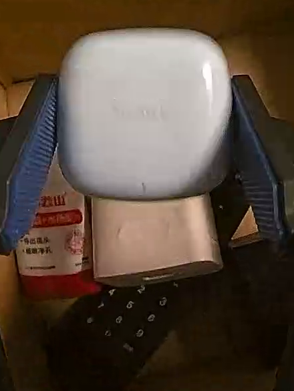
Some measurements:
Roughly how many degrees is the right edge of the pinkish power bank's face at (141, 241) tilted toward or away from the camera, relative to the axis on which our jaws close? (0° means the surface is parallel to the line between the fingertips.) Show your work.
Normal (right, down, forward): x=-0.39, y=-0.28, z=-0.88
Line between the fingertips: x=1.00, y=0.00, z=0.03
Result: Toward by 25 deg.
